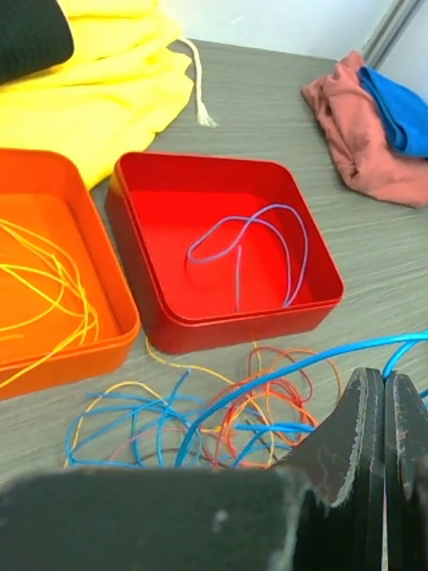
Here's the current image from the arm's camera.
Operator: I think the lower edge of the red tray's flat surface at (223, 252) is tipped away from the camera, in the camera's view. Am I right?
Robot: No
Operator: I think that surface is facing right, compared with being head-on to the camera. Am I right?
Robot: Yes
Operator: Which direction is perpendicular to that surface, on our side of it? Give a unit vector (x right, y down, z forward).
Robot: (0.30, -0.53, -0.79)
